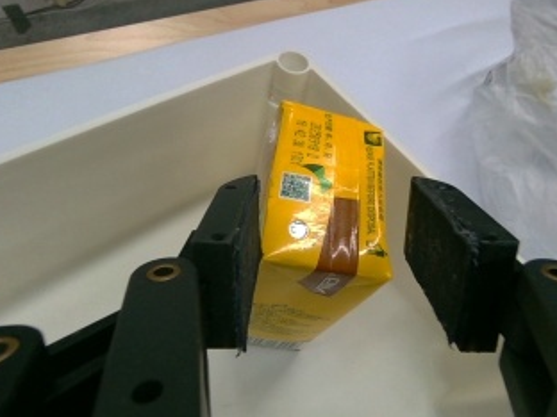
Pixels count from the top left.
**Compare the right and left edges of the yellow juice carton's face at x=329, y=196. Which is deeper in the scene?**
right

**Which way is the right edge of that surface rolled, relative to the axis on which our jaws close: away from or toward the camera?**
away

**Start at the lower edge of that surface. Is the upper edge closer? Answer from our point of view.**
no

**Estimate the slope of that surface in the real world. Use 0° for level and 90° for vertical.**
2°

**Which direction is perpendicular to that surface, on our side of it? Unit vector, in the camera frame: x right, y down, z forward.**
(0.14, -0.47, -0.87)

